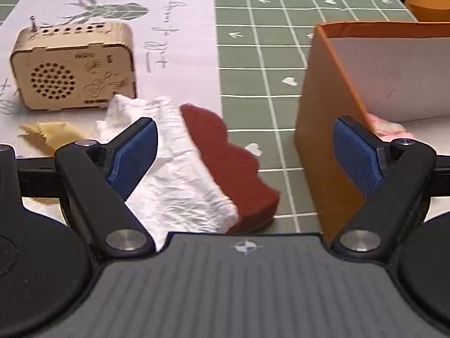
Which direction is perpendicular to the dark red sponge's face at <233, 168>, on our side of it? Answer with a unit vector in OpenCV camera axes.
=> [0.15, -0.66, -0.74]
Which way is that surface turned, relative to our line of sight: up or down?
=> Up
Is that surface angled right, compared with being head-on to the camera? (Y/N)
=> Y
